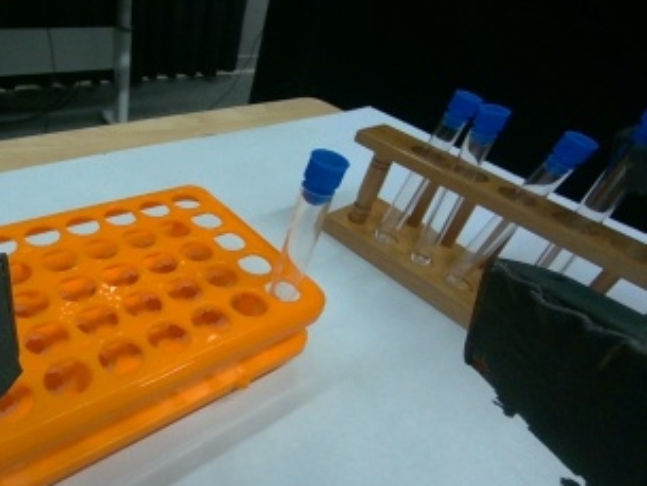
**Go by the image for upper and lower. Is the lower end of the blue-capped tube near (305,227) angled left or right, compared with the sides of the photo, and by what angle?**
20 deg left

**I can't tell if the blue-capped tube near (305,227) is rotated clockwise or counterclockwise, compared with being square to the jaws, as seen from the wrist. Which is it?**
clockwise

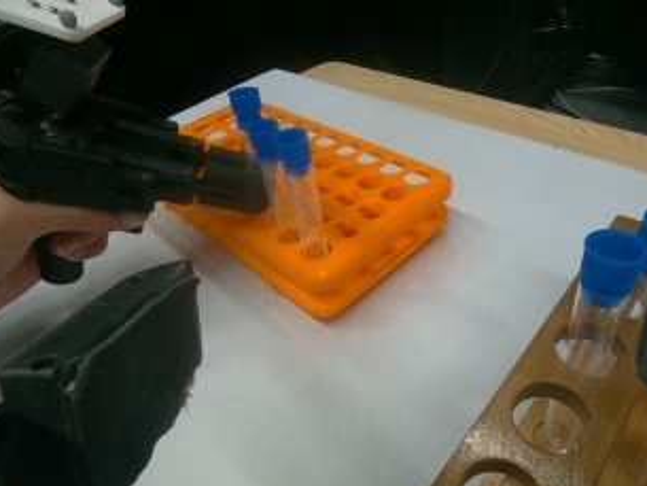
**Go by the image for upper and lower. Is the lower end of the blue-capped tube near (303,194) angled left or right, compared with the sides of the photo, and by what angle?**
12 deg right

